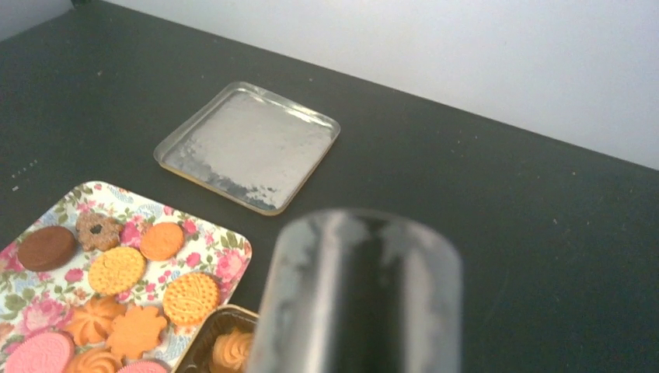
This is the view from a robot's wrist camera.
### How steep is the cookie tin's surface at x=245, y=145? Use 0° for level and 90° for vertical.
0 degrees

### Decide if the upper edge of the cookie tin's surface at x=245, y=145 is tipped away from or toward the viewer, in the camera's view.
away from the viewer

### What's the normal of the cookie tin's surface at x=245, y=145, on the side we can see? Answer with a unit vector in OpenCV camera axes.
[0.11, -0.63, -0.77]

